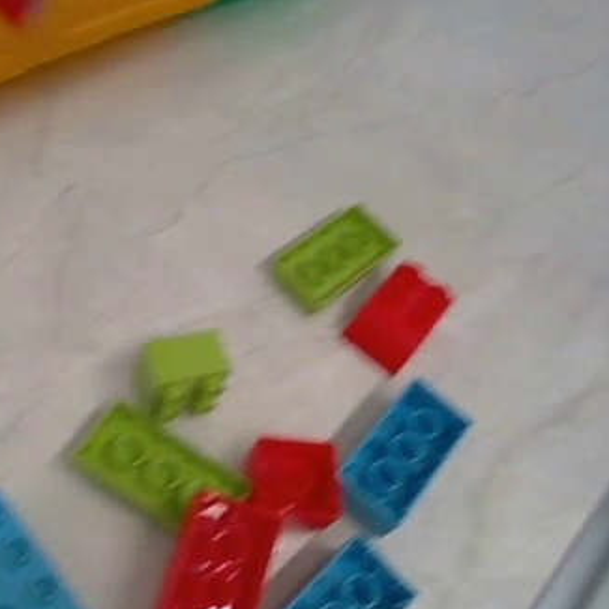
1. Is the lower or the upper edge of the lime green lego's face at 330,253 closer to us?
Lower.
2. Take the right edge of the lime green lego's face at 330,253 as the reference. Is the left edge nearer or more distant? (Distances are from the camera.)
Nearer.
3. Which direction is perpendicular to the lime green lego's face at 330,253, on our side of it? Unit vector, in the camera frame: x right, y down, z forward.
(0.36, -0.52, -0.78)
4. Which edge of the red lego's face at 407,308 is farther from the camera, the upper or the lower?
Upper.
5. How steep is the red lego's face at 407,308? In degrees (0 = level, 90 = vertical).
4°.
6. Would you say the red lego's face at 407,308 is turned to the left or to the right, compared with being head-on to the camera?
Right.
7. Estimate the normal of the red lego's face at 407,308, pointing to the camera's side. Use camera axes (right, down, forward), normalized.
(0.29, -0.50, -0.81)
